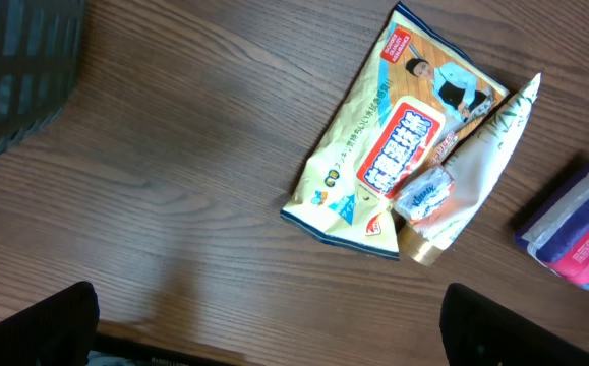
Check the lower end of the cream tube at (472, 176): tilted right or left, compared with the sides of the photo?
Left
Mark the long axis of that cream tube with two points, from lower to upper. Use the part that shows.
(415, 260) and (541, 74)
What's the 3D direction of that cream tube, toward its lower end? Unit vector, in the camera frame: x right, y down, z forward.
[-0.51, 0.85, 0.08]
